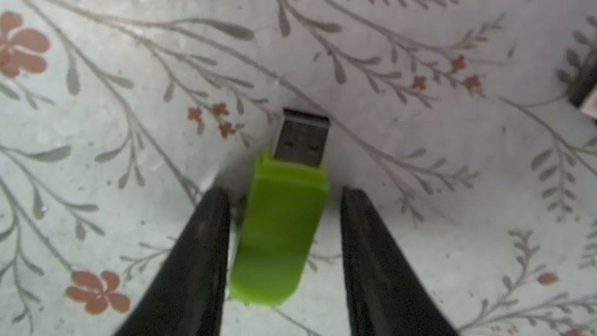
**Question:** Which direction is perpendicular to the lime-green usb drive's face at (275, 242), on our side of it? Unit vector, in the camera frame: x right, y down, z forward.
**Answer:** x=0.06, y=0.65, z=-0.76

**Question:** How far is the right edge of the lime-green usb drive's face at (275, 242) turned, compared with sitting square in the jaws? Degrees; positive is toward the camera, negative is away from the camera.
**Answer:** -2

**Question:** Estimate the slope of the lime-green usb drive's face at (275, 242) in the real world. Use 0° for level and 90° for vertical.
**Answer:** 2°

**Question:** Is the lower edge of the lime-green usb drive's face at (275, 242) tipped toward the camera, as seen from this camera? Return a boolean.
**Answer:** false

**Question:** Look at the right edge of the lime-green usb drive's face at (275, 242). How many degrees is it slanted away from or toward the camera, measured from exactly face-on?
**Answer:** 1° away

